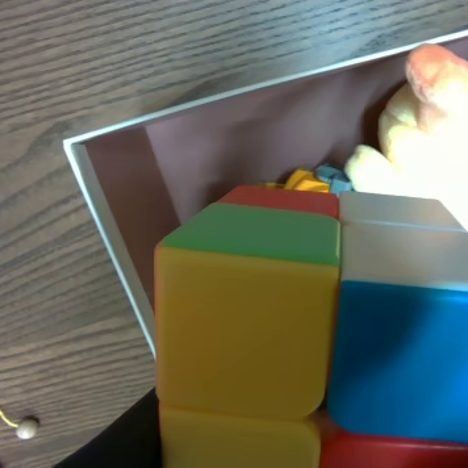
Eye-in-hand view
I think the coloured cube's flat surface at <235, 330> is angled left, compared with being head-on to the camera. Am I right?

Yes

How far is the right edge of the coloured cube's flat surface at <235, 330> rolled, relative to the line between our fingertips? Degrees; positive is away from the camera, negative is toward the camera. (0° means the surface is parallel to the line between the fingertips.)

-4

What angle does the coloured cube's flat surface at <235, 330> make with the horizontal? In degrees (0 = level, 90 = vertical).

10°

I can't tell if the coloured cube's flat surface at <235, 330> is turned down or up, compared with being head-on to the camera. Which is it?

Down

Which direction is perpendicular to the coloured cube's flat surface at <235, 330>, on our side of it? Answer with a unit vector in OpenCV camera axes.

[-0.27, 0.24, -0.93]

